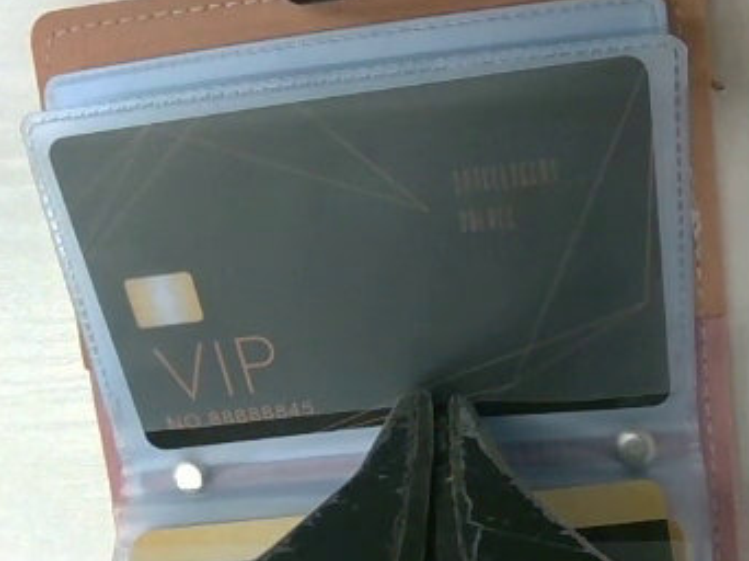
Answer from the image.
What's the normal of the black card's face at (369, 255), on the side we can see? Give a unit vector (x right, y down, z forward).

(-0.15, 0.39, -0.91)

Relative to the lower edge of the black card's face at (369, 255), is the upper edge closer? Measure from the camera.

Yep

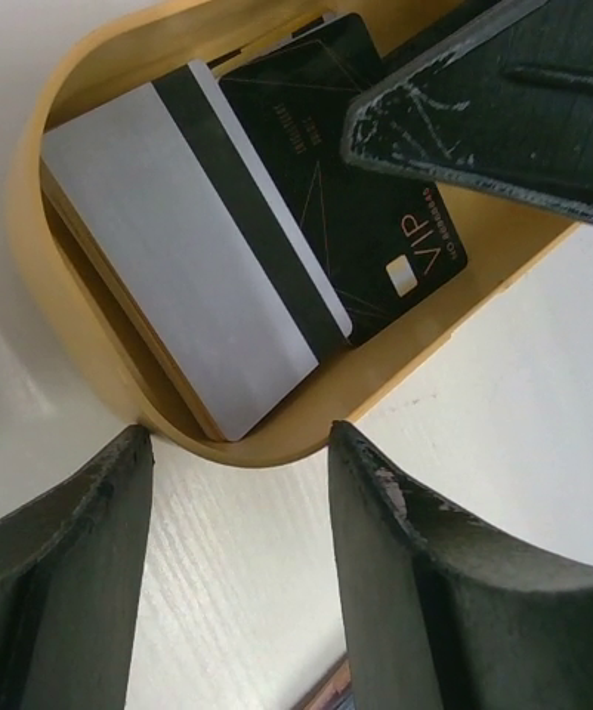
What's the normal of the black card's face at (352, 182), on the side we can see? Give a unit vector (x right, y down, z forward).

(0.55, -0.03, -0.83)

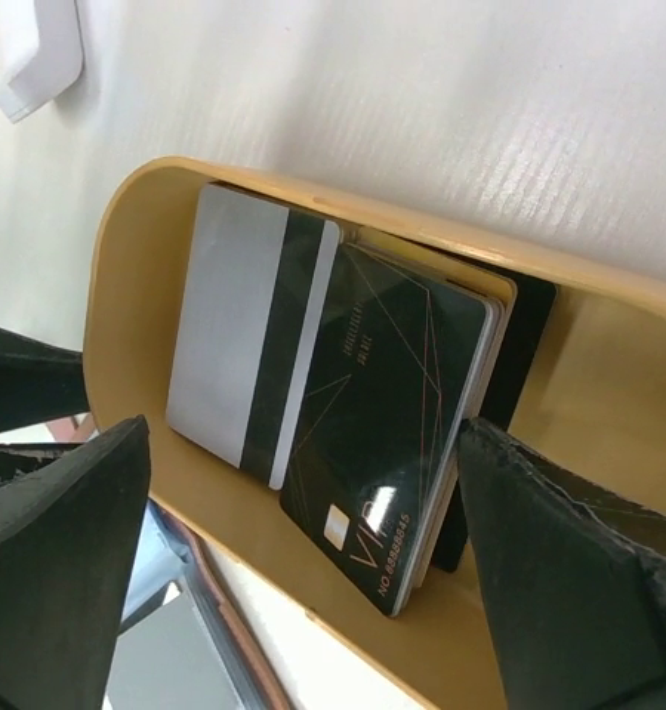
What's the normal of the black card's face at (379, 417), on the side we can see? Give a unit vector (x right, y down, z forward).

(-0.71, 0.08, -0.70)

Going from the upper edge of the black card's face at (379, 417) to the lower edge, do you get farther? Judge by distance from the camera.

Yep

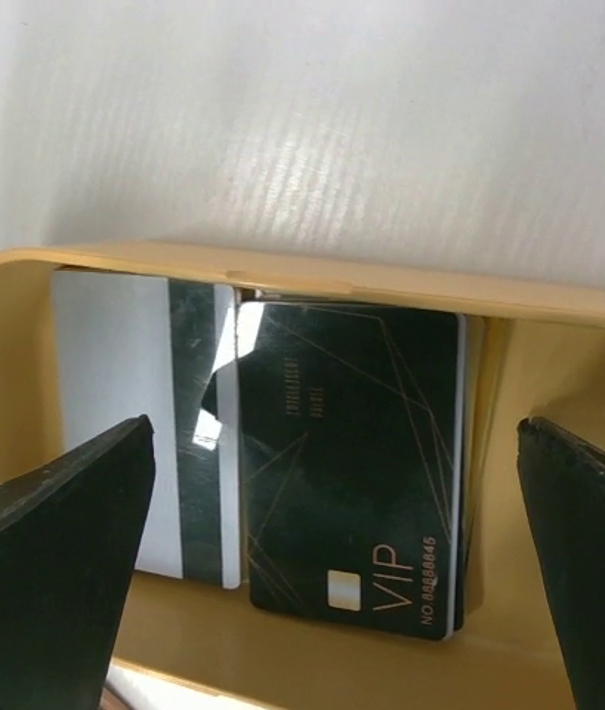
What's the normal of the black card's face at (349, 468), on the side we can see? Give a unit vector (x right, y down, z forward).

(-0.32, 0.26, -0.91)

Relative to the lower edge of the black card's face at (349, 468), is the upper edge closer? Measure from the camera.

Yep

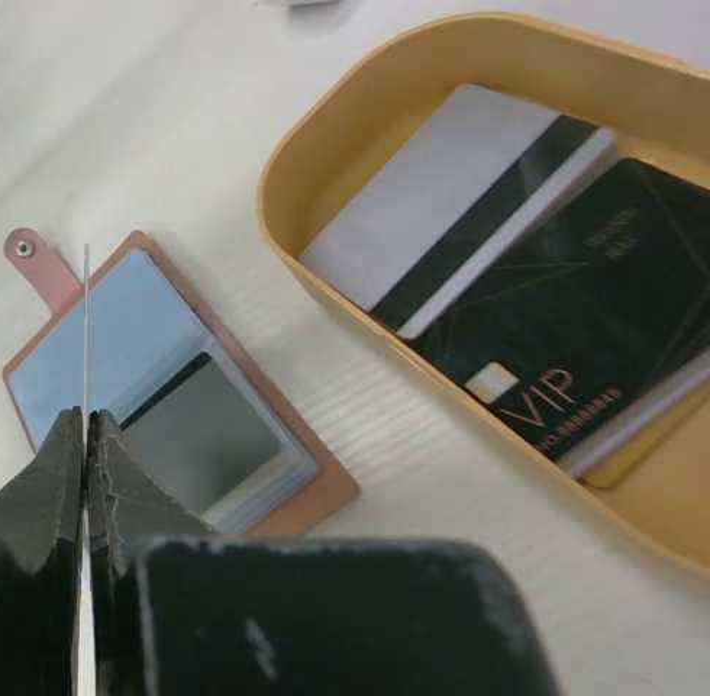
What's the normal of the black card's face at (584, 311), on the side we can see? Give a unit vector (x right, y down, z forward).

(-0.22, -0.35, -0.91)

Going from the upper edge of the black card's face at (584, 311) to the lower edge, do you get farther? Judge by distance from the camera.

Nope

